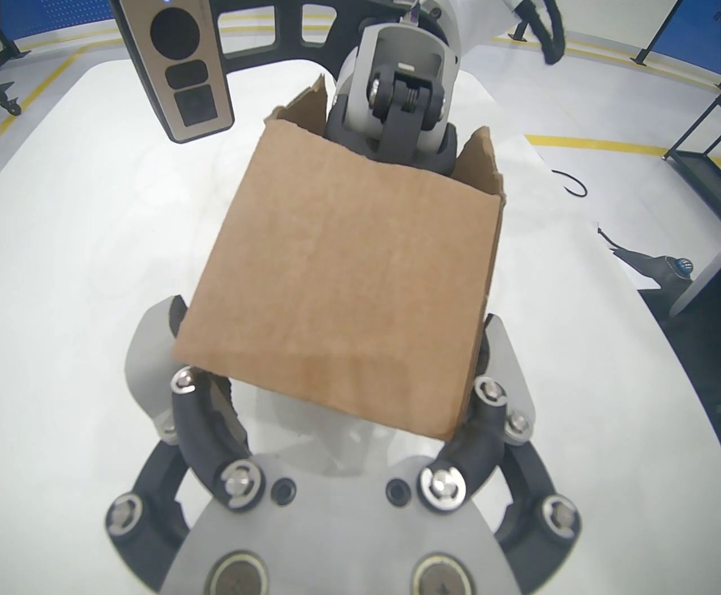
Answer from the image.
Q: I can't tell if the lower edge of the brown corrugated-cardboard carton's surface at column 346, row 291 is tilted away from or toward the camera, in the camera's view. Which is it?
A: toward
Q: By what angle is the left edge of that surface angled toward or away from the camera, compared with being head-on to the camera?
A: 4 degrees toward
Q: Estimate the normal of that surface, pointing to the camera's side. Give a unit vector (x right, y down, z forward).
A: (0.12, -0.17, -0.98)
